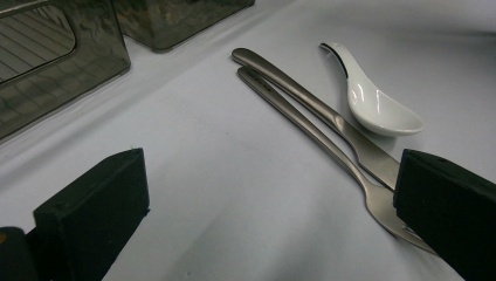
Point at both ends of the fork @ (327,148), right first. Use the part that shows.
(433,254) and (243,64)
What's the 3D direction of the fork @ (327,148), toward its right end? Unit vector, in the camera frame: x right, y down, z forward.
[0.55, 0.68, -0.48]
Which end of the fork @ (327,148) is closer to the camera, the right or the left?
The right end
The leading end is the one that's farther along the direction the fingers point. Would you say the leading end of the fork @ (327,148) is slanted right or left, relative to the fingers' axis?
Left
